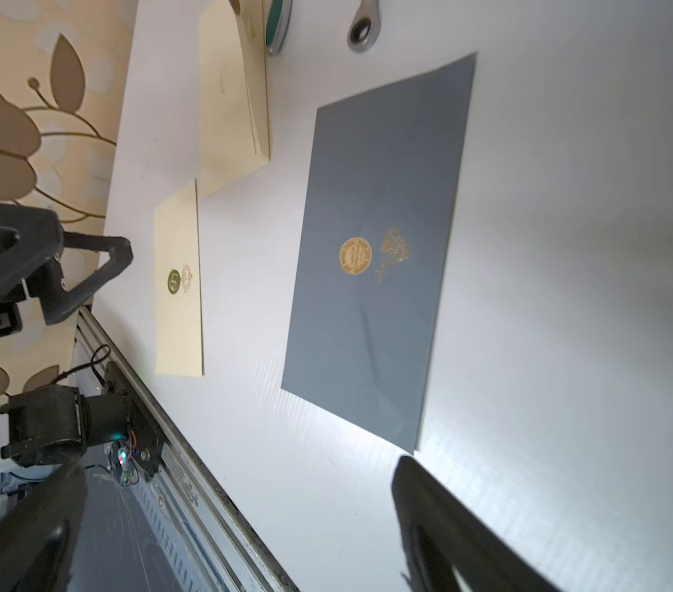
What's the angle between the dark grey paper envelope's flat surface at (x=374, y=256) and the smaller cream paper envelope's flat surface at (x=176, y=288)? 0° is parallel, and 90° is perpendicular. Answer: 0 deg
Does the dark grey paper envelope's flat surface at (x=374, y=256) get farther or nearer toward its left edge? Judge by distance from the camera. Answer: farther
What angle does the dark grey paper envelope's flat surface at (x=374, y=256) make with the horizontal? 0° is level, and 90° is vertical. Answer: 0 deg
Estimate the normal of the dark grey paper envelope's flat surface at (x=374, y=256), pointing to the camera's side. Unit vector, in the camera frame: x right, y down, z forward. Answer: x=-0.54, y=-0.05, z=-0.84
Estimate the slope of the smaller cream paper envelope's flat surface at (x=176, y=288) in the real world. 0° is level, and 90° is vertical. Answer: 0 deg
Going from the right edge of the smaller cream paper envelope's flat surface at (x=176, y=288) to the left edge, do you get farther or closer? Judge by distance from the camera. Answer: farther
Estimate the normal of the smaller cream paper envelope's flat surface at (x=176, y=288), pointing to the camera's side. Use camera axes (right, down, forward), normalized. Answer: x=-0.54, y=-0.04, z=-0.84
